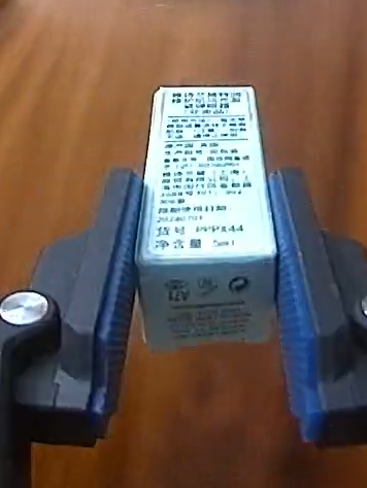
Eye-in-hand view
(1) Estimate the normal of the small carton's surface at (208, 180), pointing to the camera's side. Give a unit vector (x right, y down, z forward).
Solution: [-0.04, -0.72, -0.69]
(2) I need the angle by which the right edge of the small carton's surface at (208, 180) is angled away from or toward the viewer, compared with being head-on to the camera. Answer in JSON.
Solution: {"direction": "toward", "degrees": 2}
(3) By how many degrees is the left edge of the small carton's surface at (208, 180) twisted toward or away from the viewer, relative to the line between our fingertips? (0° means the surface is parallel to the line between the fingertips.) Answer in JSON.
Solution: {"direction": "away", "degrees": 2}
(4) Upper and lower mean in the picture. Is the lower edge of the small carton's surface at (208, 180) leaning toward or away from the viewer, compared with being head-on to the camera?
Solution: toward
